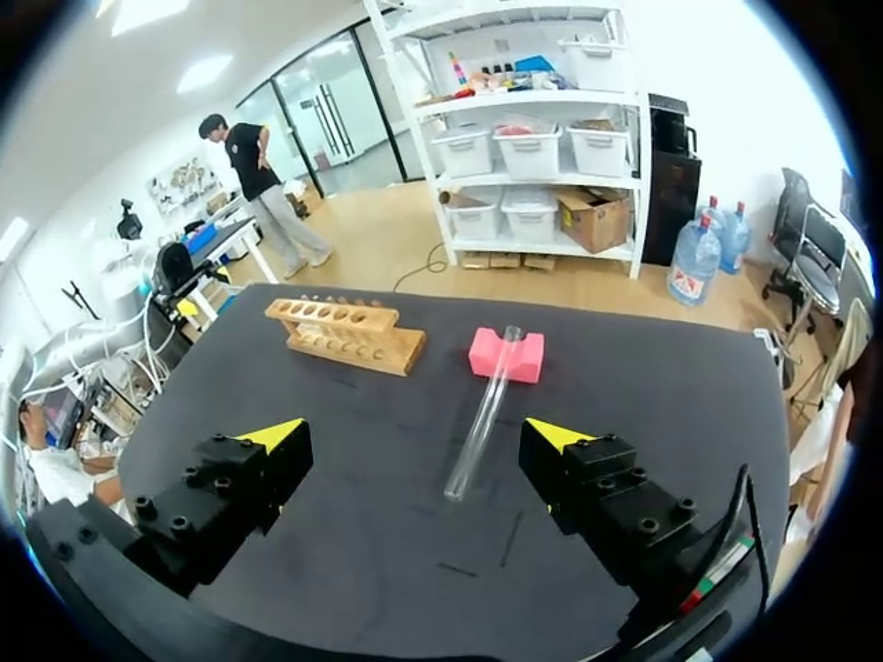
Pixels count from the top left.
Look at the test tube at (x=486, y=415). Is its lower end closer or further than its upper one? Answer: closer
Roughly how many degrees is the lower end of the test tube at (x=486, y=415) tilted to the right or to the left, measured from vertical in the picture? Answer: 20 deg left
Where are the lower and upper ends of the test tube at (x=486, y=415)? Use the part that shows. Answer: (x=451, y=500) and (x=515, y=326)
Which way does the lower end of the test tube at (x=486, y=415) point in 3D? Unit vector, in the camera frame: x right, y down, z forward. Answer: [-0.37, 0.85, -0.39]
